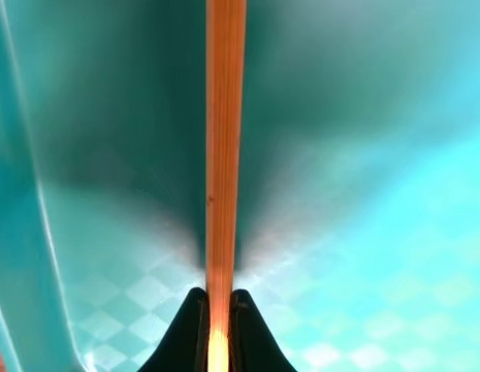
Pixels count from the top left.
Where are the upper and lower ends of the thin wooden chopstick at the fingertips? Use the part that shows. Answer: (228,0) and (216,371)
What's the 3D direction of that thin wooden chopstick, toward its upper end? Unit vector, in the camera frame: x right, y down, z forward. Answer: (0.05, -0.92, -0.39)
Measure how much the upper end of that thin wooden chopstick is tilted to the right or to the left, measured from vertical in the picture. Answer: 2° to the right
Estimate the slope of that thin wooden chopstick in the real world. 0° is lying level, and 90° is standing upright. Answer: 4°
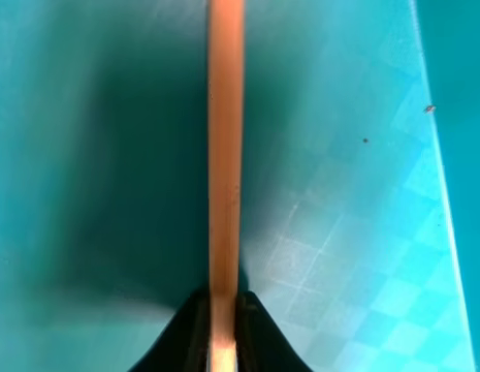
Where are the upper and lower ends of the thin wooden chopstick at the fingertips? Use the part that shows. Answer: (226,0) and (221,371)
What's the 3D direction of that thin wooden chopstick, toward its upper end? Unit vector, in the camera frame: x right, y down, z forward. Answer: (0.03, -0.97, -0.26)
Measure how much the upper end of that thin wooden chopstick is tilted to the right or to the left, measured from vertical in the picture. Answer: 1° to the right
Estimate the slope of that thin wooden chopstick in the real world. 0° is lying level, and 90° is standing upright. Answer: 3°
